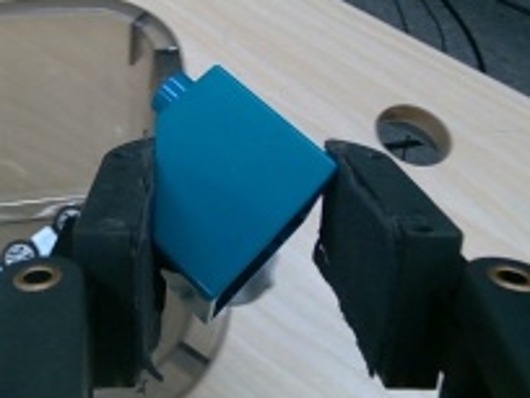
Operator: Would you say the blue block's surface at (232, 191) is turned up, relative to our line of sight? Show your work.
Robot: Normal (right, down, forward): x=-0.01, y=-0.22, z=-0.98
Result: yes
